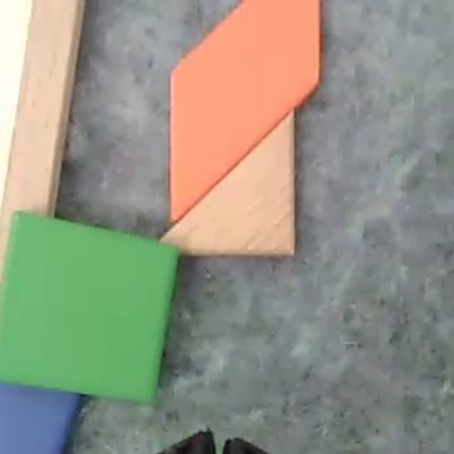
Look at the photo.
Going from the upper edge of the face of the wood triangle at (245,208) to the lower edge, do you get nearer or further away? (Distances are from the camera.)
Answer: Nearer.
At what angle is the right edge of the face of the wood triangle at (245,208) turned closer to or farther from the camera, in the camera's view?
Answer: 7 degrees farther from the camera.
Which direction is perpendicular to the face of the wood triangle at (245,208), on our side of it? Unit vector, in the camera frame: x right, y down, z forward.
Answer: (0.09, -0.19, -0.98)
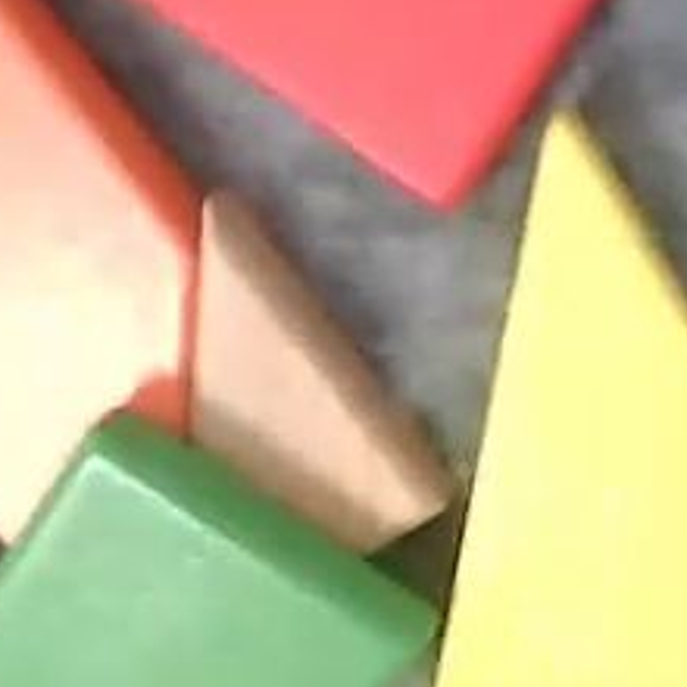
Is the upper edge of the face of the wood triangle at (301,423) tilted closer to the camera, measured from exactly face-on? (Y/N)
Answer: Y
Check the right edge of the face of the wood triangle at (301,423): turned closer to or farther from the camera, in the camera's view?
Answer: Closer to the camera.
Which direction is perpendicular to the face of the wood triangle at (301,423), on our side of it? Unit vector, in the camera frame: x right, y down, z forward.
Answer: (-0.26, 0.29, -0.92)
